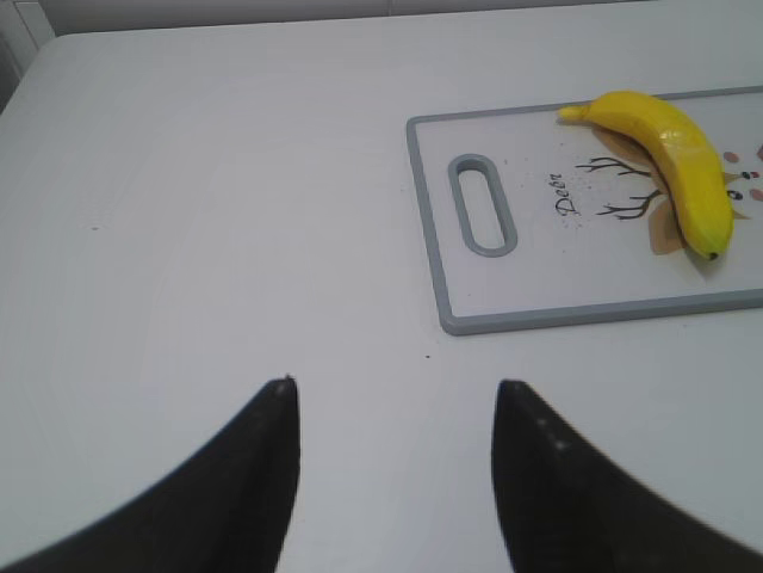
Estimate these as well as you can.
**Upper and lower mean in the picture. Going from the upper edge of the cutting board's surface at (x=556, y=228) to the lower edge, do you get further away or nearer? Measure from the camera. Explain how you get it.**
Normal (right, down, forward): (-0.05, -0.59, -0.80)
Result: nearer

